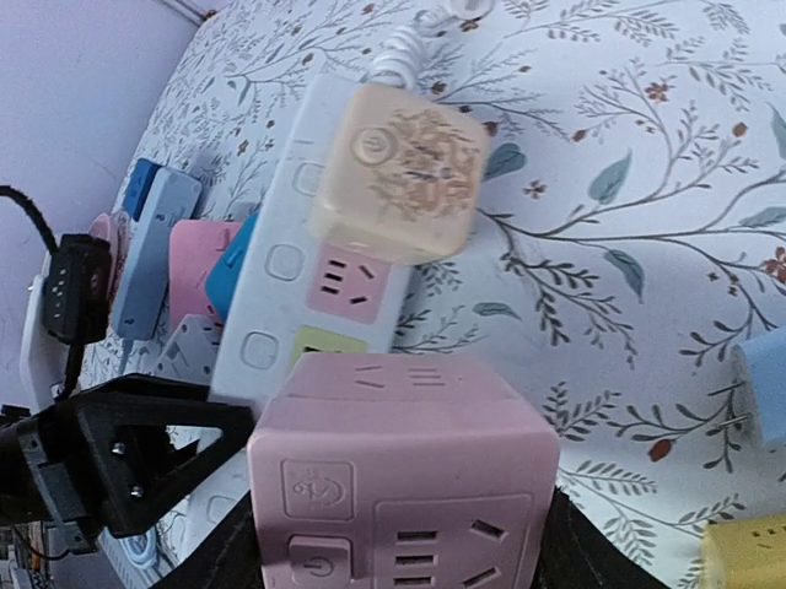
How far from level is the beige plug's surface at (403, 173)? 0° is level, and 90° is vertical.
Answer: 49°
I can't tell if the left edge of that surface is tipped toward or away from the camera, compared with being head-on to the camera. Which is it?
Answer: toward
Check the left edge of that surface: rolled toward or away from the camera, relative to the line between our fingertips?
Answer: toward
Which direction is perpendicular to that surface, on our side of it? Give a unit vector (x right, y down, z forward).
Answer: x=0.23, y=-0.01, z=-0.97
